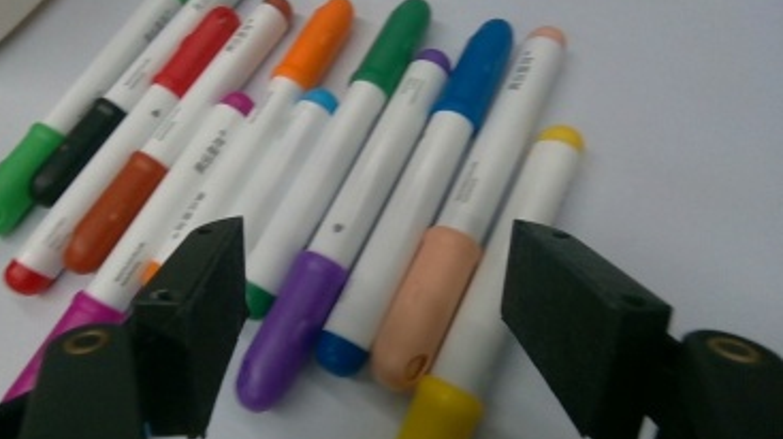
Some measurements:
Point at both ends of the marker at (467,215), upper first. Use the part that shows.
(556,28) and (385,385)
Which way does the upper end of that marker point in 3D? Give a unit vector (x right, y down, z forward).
x=0.44, y=-0.83, z=0.34
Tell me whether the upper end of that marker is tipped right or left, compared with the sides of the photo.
Right.
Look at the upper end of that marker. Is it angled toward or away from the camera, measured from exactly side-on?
Away from the camera.
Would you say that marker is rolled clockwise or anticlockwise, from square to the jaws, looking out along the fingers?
Clockwise.
